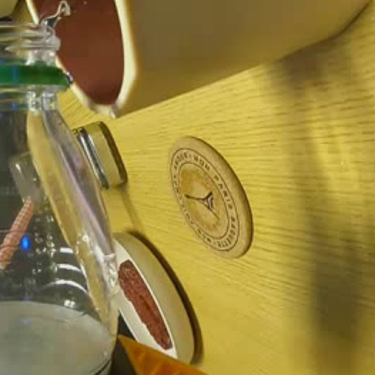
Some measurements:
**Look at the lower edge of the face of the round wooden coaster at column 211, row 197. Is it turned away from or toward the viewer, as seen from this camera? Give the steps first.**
Normal (right, down, forward): x=-0.83, y=0.41, z=-0.38
Result: away from the viewer

